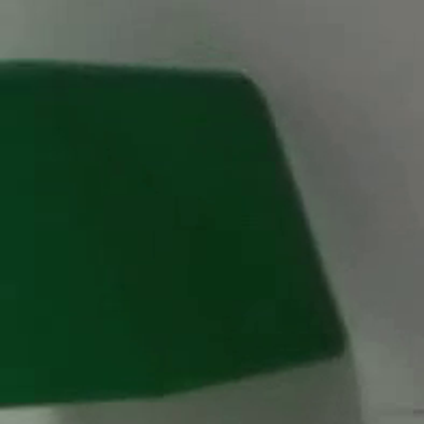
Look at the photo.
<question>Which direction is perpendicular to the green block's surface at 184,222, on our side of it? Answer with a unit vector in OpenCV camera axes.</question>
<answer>(0.78, -0.15, -0.61)</answer>
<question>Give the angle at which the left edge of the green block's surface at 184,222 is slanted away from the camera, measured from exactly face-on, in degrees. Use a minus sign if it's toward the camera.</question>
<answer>-51</answer>
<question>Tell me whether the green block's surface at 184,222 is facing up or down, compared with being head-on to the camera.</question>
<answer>Up.</answer>
